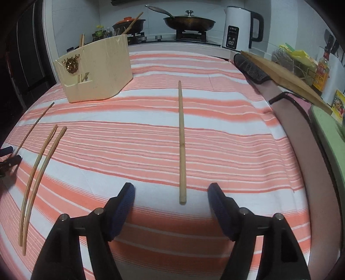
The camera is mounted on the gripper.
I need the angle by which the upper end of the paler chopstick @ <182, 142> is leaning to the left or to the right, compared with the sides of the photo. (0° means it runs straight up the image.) left by 1 degree
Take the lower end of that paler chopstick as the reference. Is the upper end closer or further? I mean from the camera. further
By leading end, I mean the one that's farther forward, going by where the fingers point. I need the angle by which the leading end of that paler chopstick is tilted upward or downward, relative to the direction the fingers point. up by 37 degrees
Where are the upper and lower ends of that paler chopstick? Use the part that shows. <179, 80> and <182, 205>
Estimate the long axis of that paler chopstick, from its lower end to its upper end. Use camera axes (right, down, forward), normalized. x=0.03, y=-0.74, z=0.67
